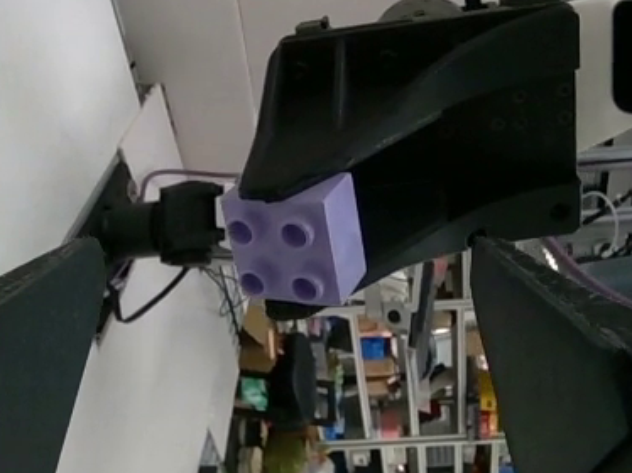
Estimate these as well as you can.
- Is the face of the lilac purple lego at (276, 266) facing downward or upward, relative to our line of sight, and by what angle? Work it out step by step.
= Normal (right, down, forward): x=-0.24, y=0.43, z=-0.87
Result: 30° downward
